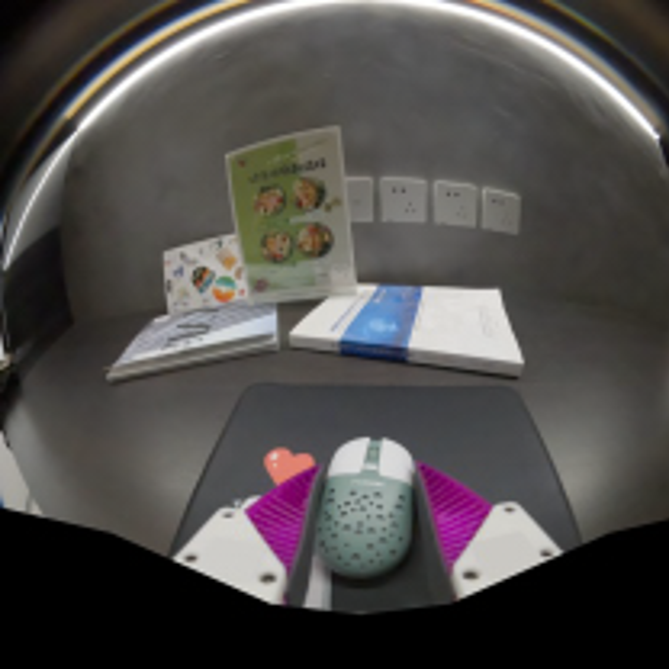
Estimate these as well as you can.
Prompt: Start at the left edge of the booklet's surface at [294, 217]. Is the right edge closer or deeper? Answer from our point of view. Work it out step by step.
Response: Normal (right, down, forward): x=-0.15, y=0.45, z=-0.88
Result: closer

